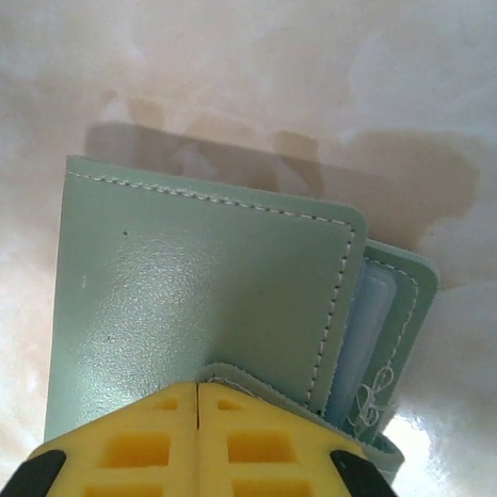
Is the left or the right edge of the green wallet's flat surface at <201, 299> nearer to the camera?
right
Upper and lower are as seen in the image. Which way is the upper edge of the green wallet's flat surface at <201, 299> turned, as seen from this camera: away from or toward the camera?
toward
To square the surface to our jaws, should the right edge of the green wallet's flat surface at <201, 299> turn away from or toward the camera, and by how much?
turn it 18° away from the camera
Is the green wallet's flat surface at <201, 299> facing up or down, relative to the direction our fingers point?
up
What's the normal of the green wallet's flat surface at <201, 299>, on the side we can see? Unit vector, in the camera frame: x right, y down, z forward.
(-0.19, 0.18, -0.97)
